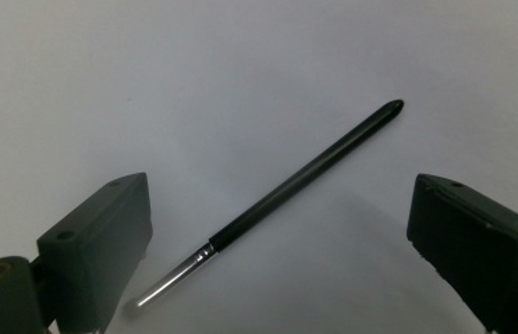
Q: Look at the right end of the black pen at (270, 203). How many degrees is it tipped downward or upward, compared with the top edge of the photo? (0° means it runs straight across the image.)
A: Up by 38°.
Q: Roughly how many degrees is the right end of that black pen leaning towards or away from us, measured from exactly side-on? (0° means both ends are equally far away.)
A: Towards by 3°.
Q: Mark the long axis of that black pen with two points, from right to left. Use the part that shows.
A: (403, 100) and (132, 308)
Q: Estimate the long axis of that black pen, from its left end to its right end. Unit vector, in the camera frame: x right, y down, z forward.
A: x=0.79, y=-0.61, z=0.00
